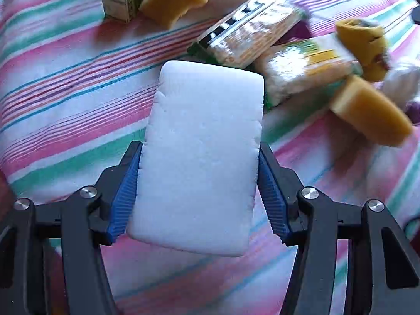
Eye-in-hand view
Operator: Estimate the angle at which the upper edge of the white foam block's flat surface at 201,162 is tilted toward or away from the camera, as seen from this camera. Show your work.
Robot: Normal (right, down, forward): [0.09, -0.18, -0.98]
Result: away from the camera by 9 degrees
